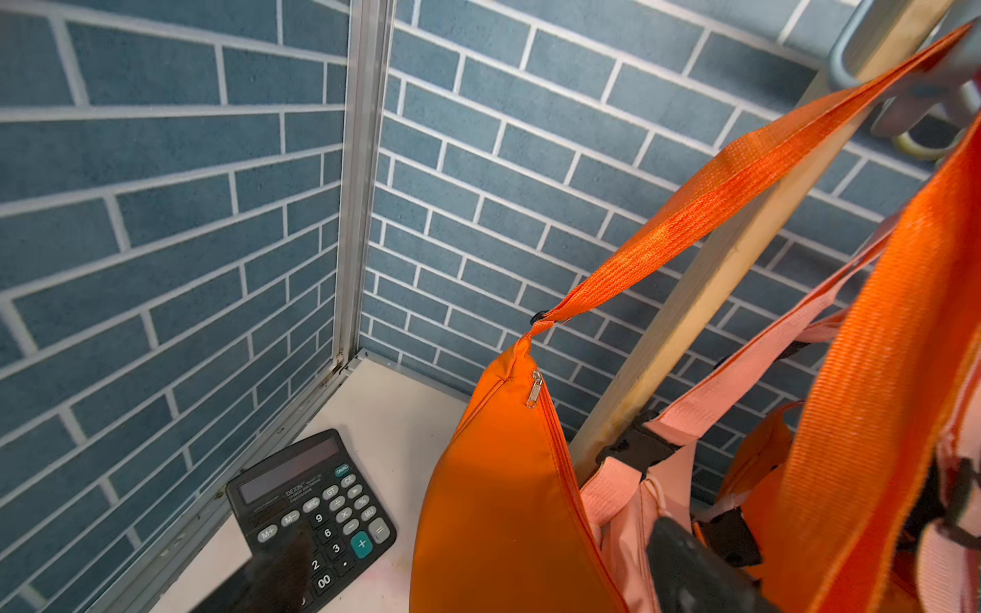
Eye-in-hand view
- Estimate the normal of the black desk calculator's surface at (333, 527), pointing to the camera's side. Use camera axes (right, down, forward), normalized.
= x=0.40, y=-0.78, z=-0.48
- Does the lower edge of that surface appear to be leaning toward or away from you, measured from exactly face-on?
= toward me
